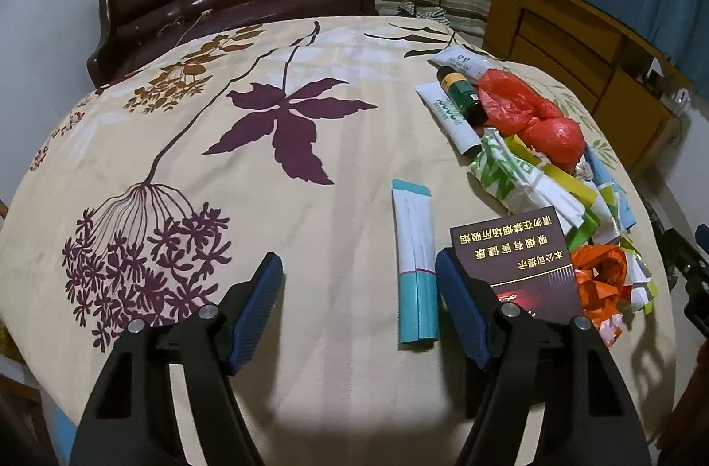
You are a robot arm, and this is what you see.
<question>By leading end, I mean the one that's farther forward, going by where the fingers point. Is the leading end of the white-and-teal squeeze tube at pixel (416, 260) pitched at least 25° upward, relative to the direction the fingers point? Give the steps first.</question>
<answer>Ends: upper (411, 177); lower (417, 342)
Axis, lower to upper (right, down, forward): x=0.08, y=-0.86, z=0.51
Fingers: x=0.00, y=-0.42, z=0.91
Result: yep</answer>
